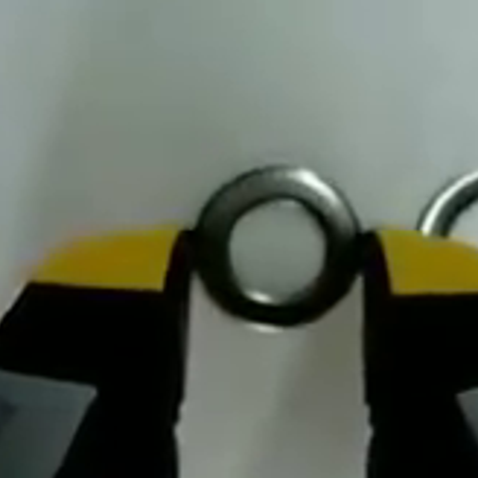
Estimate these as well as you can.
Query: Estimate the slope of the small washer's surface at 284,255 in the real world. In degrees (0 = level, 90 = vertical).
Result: 1°
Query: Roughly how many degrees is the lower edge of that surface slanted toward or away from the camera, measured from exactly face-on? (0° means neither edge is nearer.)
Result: away from the camera by 9°
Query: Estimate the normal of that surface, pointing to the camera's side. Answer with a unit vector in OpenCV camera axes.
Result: x=-0.07, y=0.12, z=-0.99
